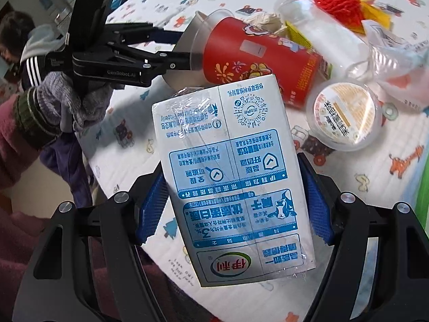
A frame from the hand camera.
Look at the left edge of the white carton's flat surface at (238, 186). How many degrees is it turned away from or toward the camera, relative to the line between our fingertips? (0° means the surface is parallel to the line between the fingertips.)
Away by 4 deg
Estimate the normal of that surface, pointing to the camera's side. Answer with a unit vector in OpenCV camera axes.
(-0.17, 0.03, -0.99)
